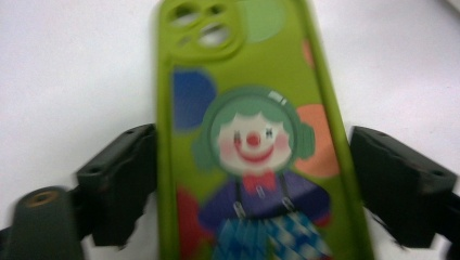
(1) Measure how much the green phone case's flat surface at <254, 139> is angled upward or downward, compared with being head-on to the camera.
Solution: upward by 16°
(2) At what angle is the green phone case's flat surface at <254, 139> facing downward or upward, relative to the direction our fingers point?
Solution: upward by 35°
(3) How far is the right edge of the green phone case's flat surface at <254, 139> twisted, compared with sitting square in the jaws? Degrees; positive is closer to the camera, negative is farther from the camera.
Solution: 0
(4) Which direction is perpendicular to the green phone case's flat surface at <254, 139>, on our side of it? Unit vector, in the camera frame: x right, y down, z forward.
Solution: x=0.00, y=-0.30, z=-0.95
